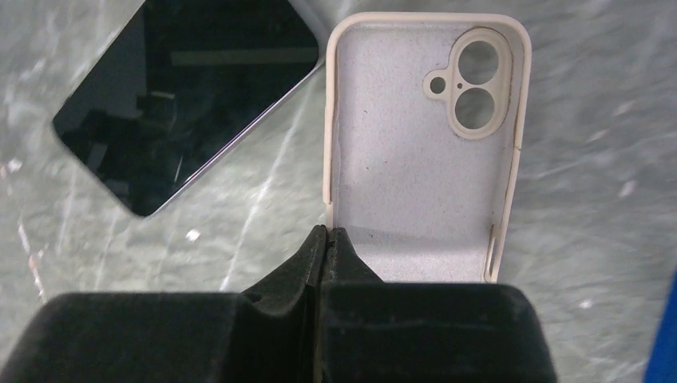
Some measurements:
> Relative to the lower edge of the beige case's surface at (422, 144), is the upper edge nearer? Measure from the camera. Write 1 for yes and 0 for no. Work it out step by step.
Normal (right, down, forward): x=0.00, y=0.31, z=-0.95
Result: 1
